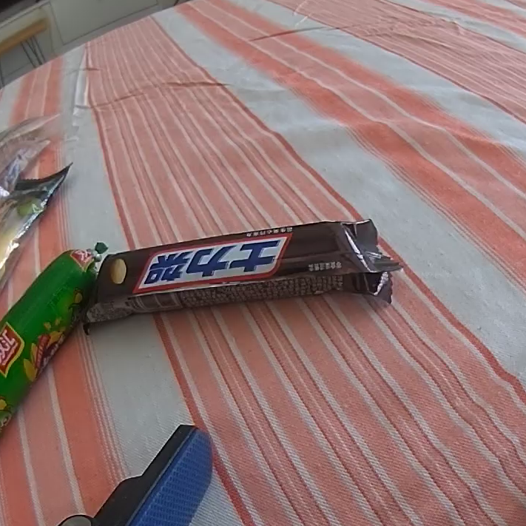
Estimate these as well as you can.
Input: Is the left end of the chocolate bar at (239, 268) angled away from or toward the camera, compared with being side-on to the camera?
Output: away
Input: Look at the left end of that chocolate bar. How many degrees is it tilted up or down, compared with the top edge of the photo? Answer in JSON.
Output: {"direction": "down", "degrees": 8}
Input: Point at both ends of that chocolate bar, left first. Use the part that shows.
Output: (81, 291) and (398, 249)
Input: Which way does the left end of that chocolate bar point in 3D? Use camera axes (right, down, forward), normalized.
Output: x=-0.98, y=0.12, z=0.15
